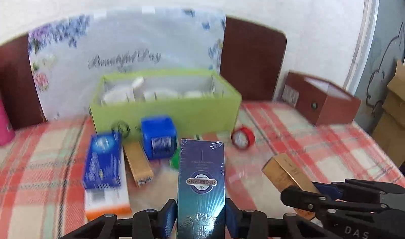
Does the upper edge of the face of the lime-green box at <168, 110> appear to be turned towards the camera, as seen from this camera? yes
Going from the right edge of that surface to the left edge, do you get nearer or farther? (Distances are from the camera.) nearer
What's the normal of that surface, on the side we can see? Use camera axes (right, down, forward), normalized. (0.30, 0.56, -0.77)
